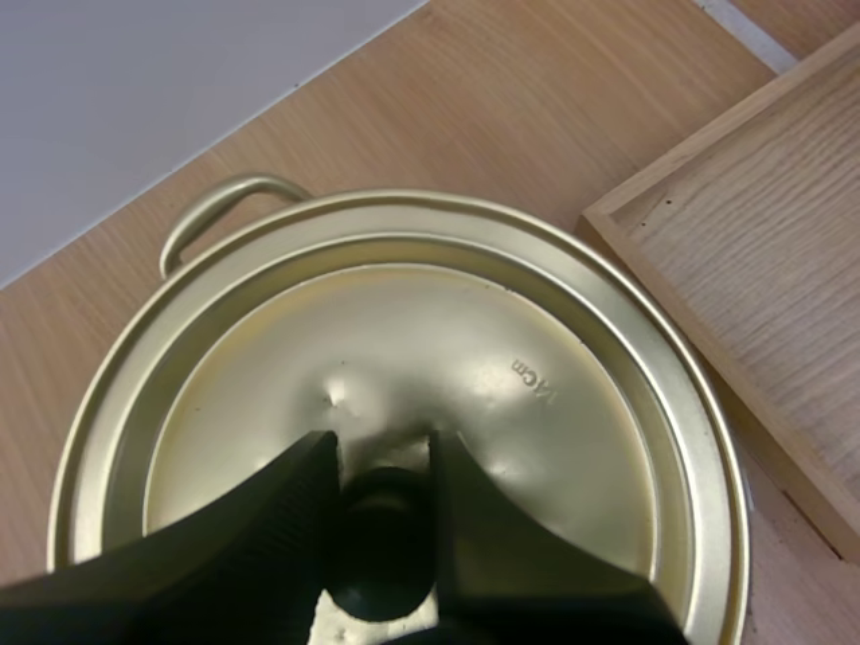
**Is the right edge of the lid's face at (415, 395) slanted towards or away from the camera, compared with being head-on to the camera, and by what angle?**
towards by 5 deg

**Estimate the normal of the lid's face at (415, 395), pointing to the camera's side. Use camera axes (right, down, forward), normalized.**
(-0.05, -0.11, -0.99)

